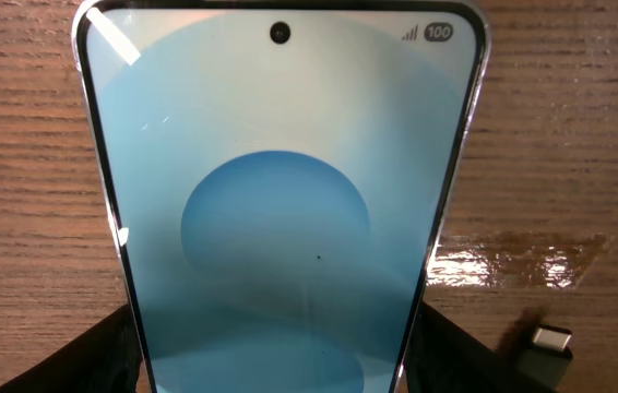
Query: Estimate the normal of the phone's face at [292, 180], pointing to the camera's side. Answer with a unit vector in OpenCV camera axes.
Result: (0.12, 0.39, -0.91)
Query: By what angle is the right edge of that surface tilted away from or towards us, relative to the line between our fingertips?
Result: 1° away
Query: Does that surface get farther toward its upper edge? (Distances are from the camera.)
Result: no
